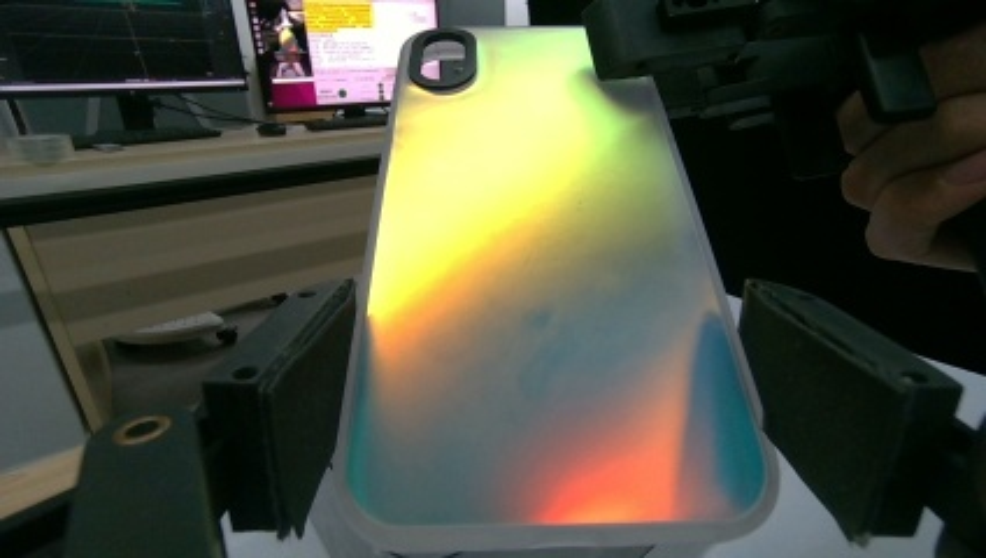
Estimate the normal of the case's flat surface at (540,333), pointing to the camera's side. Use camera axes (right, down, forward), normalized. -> [0.00, -0.50, -0.87]
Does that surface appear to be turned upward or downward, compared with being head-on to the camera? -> Up
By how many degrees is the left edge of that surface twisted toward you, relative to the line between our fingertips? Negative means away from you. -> 0
